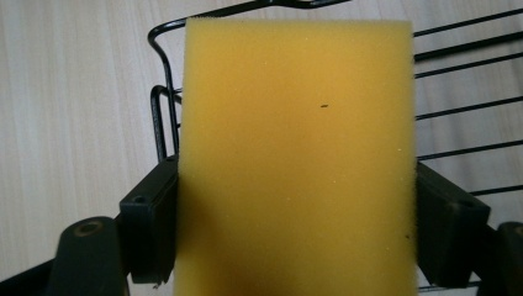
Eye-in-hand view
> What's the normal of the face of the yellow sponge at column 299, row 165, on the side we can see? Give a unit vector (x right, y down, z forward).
(-0.03, -0.02, -1.00)
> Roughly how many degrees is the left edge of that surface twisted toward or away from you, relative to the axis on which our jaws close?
away from me by 2 degrees
